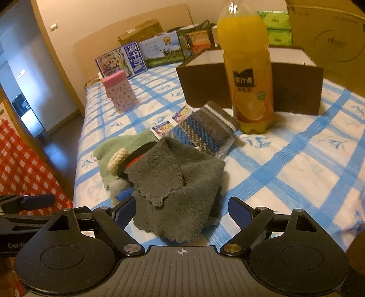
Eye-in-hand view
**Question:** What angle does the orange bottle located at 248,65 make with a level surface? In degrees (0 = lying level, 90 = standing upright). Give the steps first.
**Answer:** Ends: lower 254,133; upper 233,0
Axis, upper to lower (right, down, forward): x=0.25, y=0.79, z=0.56
Up: x=-0.27, y=-0.73, z=-0.63
Result: 84 degrees.

